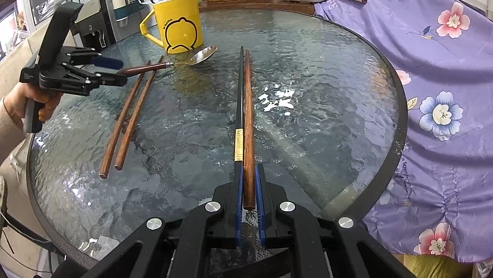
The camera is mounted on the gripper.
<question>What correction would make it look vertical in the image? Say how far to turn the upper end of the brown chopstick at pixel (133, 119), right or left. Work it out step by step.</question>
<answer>Ends: upper (155, 69); lower (117, 170)
Result: Turn it 20° left.</answer>
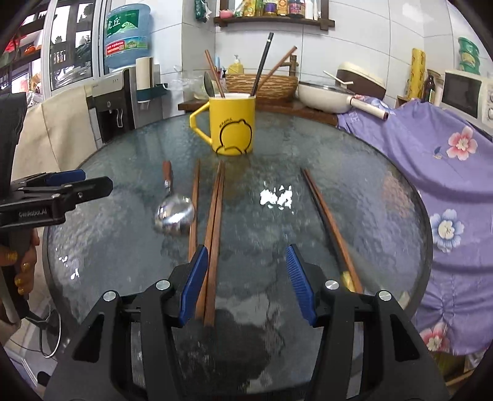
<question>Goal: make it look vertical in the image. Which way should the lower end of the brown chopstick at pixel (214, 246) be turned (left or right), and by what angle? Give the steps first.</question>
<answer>Ends: lower (209, 326); upper (223, 164)
Result: Turn it 5° right.</answer>
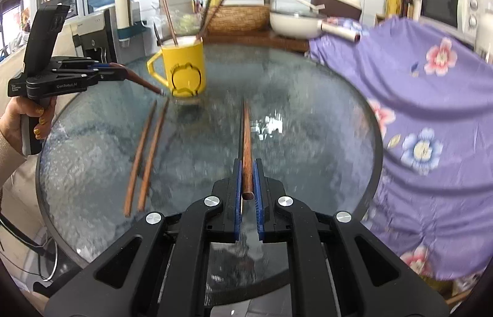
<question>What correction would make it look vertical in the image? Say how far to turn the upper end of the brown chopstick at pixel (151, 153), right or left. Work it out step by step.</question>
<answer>Ends: upper (168, 97); lower (140, 211)
Result: Turn it 13° left.</answer>
